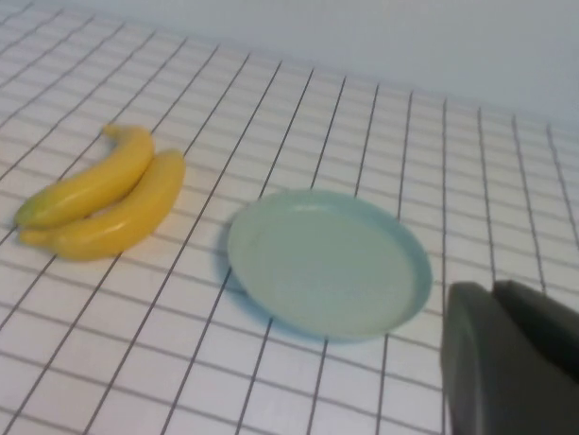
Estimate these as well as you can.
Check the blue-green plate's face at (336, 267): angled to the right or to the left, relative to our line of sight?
right
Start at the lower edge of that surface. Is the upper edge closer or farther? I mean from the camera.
farther
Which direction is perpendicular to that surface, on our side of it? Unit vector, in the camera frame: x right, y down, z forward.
[0.13, -0.72, -0.68]
